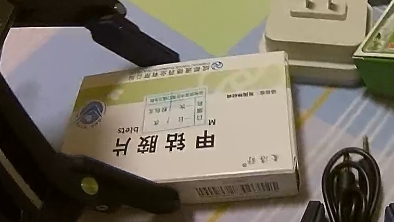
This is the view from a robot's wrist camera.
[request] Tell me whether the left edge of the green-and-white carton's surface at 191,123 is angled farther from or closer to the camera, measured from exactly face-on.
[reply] farther from the camera
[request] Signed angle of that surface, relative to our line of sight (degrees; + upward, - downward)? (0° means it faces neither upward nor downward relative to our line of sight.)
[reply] 35
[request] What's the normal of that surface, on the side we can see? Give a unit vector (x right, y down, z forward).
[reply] x=-0.26, y=-0.58, z=-0.77
